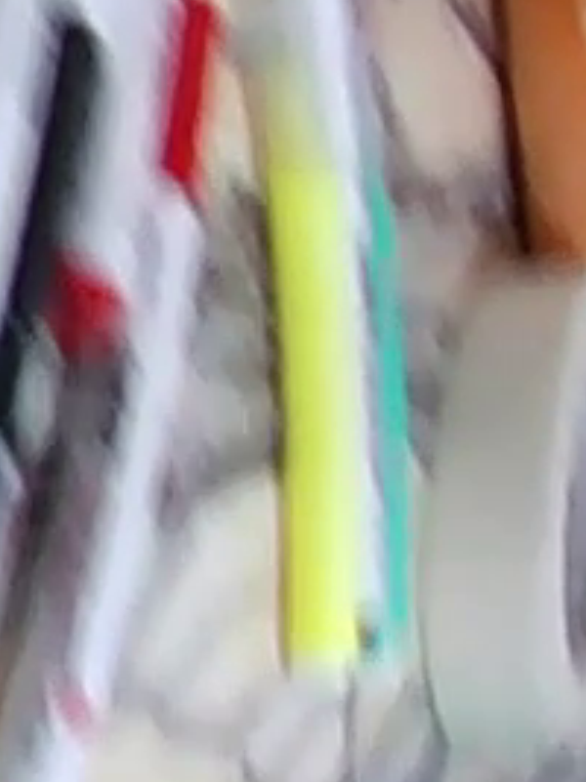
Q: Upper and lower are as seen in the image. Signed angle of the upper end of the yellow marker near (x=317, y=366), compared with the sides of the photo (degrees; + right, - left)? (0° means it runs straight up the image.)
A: -3
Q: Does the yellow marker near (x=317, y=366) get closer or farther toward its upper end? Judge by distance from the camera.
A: Closer.
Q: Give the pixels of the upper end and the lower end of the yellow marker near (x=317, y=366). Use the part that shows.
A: (x=287, y=57) and (x=322, y=674)
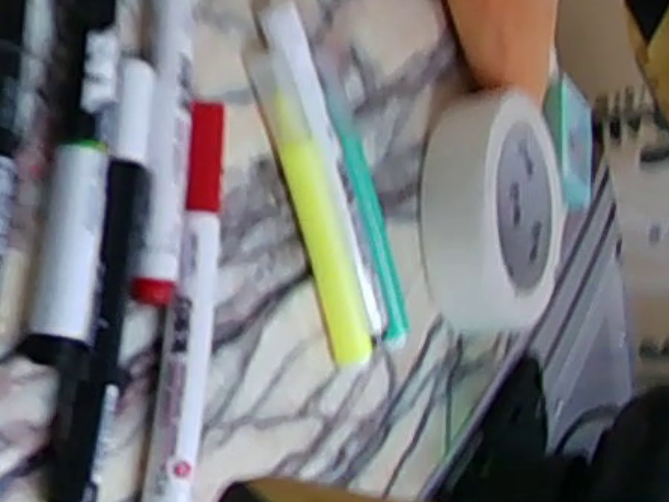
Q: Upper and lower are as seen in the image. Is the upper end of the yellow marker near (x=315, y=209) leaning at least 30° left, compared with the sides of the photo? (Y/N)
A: N
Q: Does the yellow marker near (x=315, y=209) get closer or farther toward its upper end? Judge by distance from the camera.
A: Closer.
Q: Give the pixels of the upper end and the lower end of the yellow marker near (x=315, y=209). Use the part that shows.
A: (x=262, y=54) and (x=359, y=365)
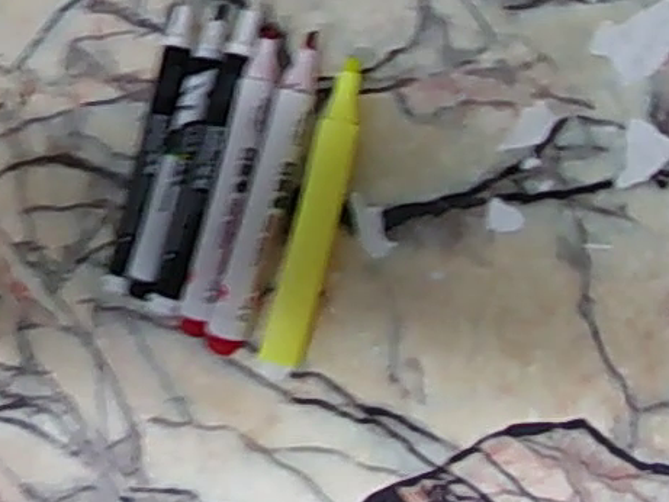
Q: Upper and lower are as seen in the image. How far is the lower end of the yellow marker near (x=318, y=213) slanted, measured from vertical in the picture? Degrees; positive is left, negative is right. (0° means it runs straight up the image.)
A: 14
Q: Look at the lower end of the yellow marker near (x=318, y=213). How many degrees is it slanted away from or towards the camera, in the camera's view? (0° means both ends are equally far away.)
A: 1° away from the camera.
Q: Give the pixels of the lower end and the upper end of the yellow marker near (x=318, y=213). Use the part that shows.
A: (x=276, y=365) and (x=351, y=58)
